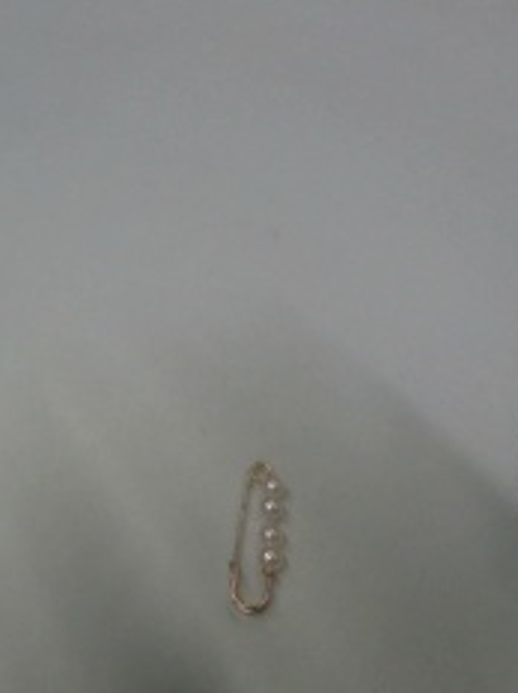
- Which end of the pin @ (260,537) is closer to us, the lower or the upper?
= Lower
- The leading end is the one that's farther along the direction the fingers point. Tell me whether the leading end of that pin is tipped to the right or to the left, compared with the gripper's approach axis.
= Right
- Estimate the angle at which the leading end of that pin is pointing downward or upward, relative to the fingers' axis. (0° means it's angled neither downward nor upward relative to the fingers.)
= Up by 32°
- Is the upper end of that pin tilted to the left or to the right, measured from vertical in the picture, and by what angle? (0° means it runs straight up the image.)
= Right by 8°
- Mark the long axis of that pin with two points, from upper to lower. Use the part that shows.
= (270,463) and (249,614)
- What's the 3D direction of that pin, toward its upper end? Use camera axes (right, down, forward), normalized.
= [0.13, -0.76, 0.64]
